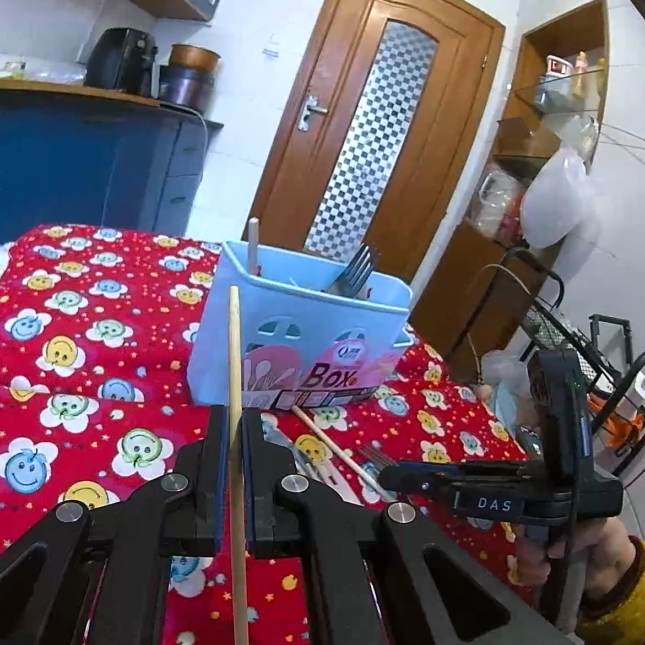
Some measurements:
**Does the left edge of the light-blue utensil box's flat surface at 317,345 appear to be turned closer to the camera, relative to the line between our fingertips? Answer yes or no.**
yes

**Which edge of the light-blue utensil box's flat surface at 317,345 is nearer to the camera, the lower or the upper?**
upper

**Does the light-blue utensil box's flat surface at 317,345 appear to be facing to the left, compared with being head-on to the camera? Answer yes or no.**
no

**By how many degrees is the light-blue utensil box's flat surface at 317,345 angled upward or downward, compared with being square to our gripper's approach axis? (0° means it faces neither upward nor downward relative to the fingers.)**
21 deg down

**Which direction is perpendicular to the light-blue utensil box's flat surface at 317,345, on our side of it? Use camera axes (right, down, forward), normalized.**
x=0.44, y=0.57, z=-0.69

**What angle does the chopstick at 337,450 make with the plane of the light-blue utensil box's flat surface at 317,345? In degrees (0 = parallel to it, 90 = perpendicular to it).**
64 deg

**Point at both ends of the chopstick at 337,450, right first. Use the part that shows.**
382,493 and 292,407

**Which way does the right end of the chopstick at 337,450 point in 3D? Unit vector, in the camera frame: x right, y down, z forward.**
x=0.74, y=0.58, z=-0.35

